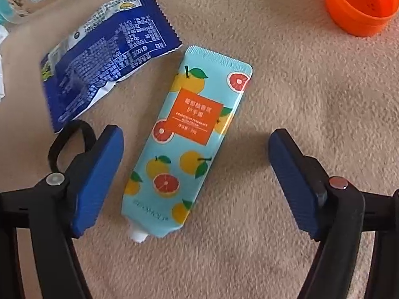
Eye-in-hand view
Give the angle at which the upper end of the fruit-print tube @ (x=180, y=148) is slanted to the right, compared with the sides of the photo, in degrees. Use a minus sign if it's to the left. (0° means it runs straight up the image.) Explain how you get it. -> Ends: upper (x=220, y=52); lower (x=139, y=242)
Result: 23
